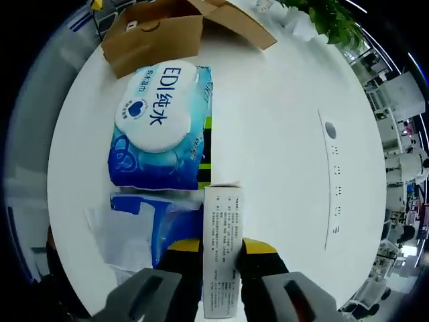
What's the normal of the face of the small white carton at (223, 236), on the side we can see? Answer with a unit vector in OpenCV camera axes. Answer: (0.01, -0.40, -0.92)
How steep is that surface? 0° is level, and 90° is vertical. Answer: 15 degrees
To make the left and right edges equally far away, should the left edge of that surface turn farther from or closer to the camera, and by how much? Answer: Turn it farther from the camera by 4 degrees
